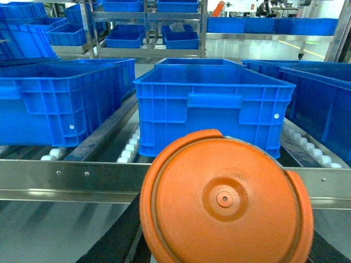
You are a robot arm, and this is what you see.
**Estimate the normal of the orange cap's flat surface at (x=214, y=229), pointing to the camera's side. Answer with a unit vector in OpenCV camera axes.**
[-0.02, -0.25, -0.97]

